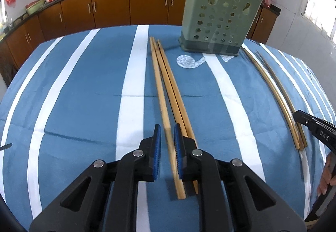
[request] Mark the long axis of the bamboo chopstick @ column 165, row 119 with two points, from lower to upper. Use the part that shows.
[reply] column 181, row 199 and column 151, row 37
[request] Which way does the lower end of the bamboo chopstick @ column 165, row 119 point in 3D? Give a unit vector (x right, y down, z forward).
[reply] x=0.17, y=0.88, z=-0.45
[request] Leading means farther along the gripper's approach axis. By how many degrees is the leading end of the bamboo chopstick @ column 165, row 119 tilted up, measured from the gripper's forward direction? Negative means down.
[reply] 38
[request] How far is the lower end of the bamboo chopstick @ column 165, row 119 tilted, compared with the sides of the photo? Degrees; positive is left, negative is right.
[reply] -11
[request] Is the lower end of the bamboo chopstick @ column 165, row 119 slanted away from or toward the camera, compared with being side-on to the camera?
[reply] toward the camera
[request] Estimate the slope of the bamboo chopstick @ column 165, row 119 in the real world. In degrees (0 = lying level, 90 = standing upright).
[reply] 1°
